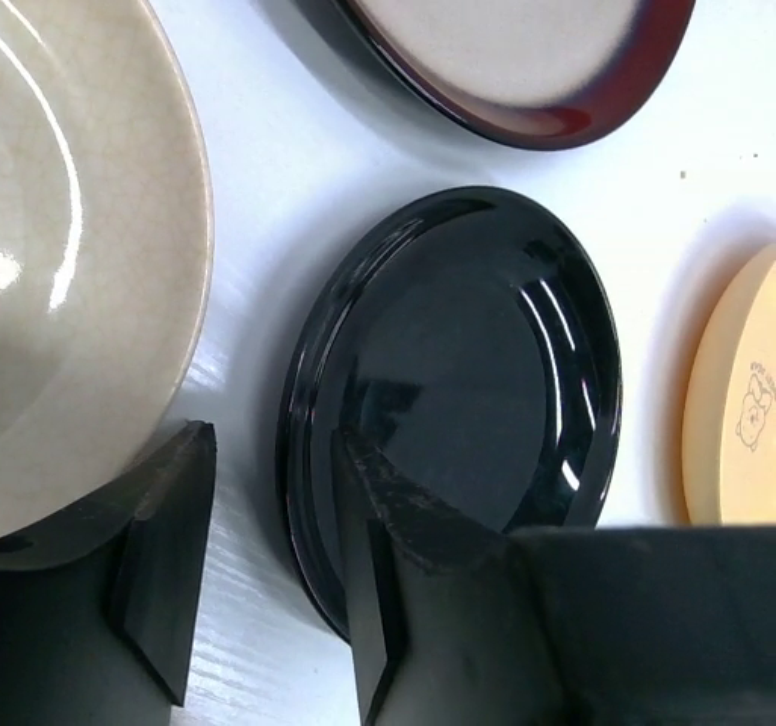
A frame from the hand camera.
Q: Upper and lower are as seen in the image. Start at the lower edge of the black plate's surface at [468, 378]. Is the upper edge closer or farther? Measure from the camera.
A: closer
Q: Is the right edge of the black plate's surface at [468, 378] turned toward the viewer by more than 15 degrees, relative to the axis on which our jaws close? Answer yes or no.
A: no
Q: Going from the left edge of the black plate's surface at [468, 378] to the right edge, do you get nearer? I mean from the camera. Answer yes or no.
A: no
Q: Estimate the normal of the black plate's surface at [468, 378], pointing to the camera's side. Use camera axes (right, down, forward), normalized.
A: x=0.61, y=0.13, z=-0.78
